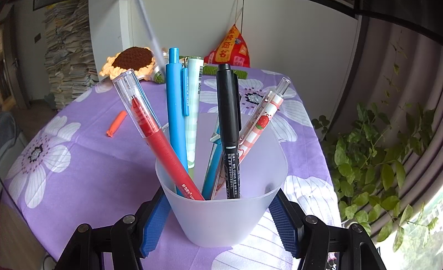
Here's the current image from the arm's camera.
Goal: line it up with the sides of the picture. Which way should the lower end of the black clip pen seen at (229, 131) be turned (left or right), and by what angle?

Turn it left by 3°

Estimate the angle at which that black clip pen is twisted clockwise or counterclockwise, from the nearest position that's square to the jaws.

Counterclockwise by 3°

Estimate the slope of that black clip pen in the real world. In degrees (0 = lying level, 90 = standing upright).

61°

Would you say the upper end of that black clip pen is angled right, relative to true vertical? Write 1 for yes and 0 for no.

0

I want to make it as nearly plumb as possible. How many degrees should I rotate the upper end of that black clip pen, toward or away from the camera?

Turn it toward the camera by 28°

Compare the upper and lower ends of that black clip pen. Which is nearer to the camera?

The upper end

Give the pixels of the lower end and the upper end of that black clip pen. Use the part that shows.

(232, 198) and (226, 63)

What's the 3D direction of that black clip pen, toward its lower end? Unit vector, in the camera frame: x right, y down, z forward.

x=0.06, y=0.98, z=0.18

